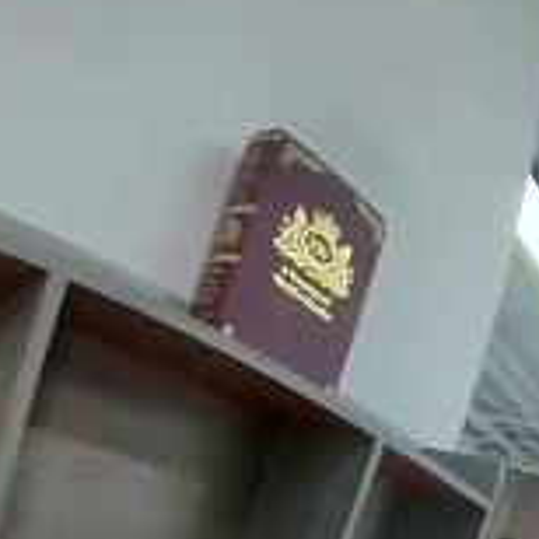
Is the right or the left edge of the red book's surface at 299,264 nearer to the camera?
The left edge.
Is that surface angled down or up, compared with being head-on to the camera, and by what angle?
12° up.
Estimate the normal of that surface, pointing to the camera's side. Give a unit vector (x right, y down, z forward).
x=0.64, y=-0.15, z=-0.75
